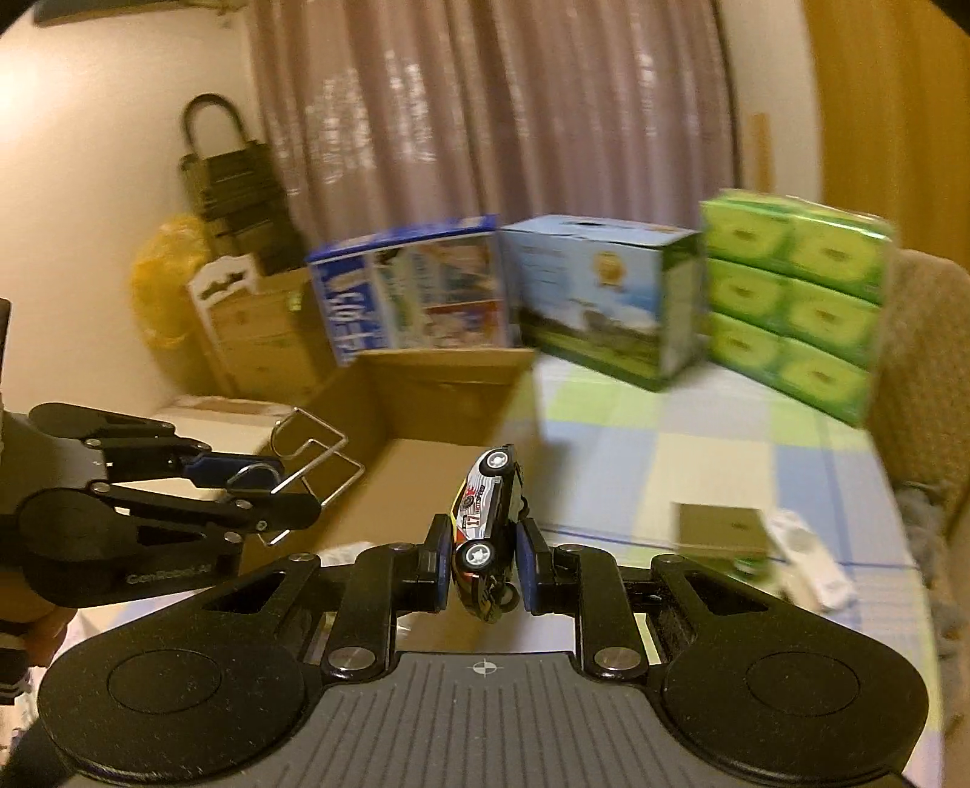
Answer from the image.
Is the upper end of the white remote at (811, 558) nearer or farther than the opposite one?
farther

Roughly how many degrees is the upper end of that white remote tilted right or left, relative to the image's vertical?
36° left

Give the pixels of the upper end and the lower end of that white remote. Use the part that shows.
(775, 510) and (844, 607)

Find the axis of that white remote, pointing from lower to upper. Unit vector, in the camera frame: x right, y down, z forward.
[-0.15, -0.49, 0.86]

